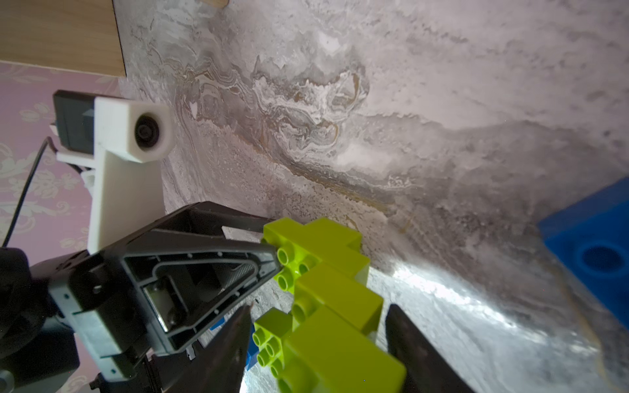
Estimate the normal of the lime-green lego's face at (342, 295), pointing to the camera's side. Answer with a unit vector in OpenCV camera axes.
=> (0.01, -0.88, -0.47)
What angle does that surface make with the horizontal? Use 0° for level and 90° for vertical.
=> 81 degrees.
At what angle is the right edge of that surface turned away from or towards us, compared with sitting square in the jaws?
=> Away from us by 1 degree.
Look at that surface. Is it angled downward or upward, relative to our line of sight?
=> Upward.
